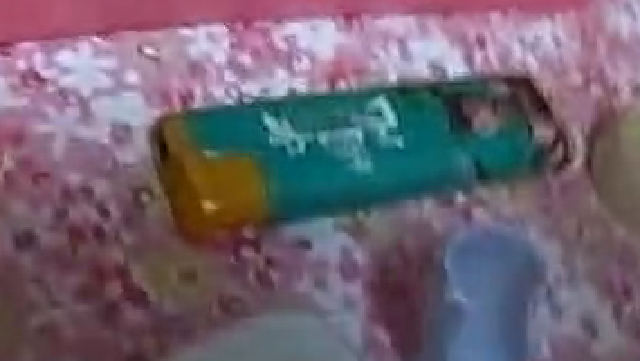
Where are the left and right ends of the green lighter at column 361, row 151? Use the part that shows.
column 156, row 188 and column 565, row 121

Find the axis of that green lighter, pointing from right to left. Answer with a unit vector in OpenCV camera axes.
x=-0.86, y=0.16, z=-0.49

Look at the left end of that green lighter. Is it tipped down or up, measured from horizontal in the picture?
down

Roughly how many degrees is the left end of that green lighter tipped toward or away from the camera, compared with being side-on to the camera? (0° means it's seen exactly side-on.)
toward by 33 deg

